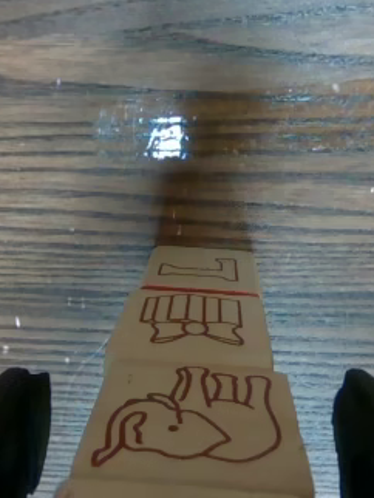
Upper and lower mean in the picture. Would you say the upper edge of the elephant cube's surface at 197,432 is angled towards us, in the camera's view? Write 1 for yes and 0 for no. 0
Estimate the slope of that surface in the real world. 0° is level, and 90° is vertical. 89°.
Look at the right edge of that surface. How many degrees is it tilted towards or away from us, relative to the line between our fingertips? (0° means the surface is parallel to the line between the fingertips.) 1° away.
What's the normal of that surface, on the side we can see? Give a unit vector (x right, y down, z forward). x=0.04, y=-0.94, z=-0.33
